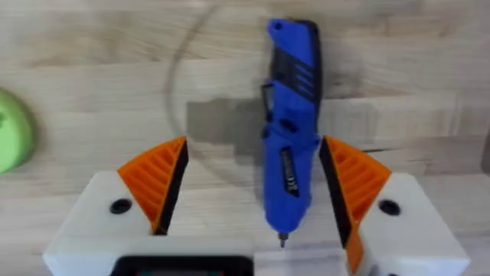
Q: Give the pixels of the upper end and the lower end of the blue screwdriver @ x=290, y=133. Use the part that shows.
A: x=295, y=19 and x=285, y=246
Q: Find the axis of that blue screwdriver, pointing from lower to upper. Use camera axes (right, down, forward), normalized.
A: [0.01, -0.97, -0.22]
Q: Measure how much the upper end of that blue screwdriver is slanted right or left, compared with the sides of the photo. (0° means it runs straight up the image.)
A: 3 degrees right.
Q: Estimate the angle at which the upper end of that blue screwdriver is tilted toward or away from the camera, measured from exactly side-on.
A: 14 degrees toward.
